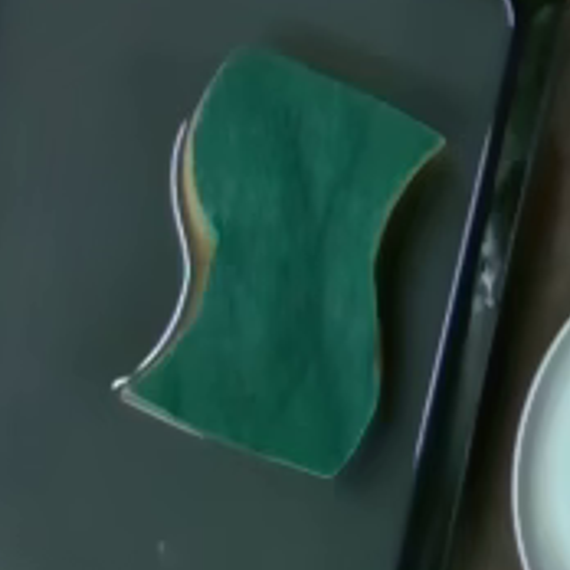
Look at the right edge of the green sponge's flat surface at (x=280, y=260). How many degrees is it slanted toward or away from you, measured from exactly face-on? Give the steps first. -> Normal (right, down, forward): [0.07, -0.09, -0.99]
Result: away from me by 4 degrees
